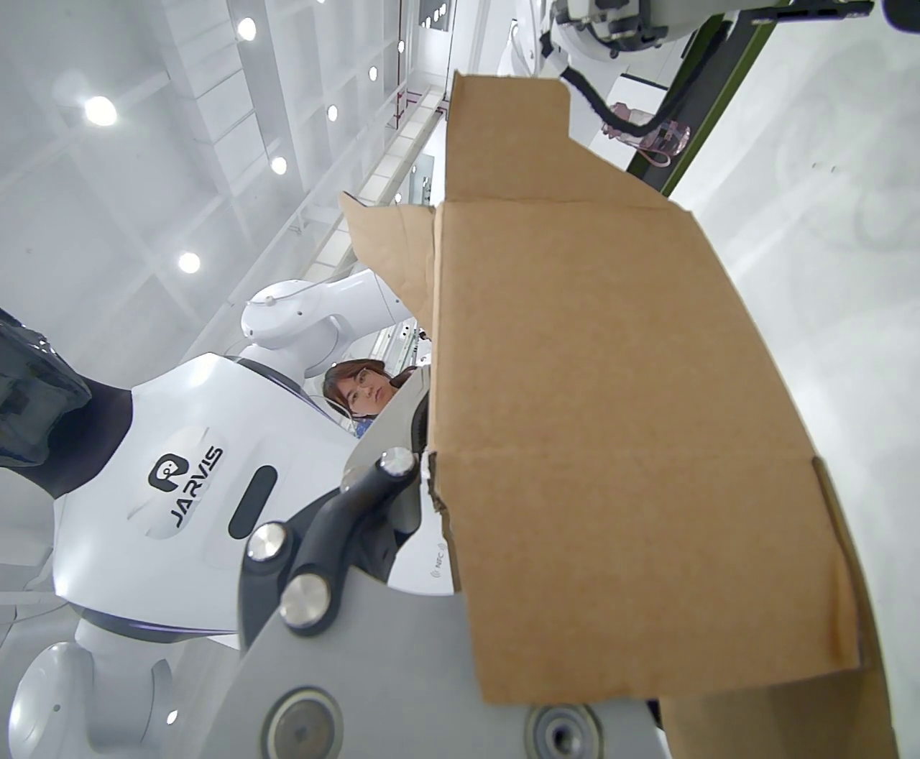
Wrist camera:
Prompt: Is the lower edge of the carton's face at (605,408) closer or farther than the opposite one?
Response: Closer

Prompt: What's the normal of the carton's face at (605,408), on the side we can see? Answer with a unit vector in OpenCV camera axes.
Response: (0.03, -0.47, -0.88)

